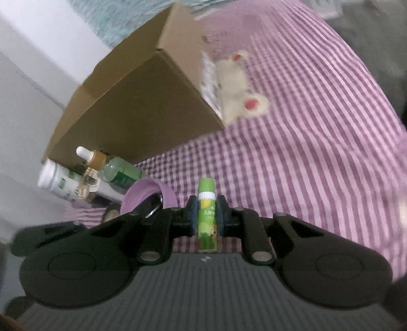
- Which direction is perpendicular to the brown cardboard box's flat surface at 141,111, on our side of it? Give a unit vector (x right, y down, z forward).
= (0.05, 0.88, -0.47)
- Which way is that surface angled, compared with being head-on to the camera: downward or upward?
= Downward.
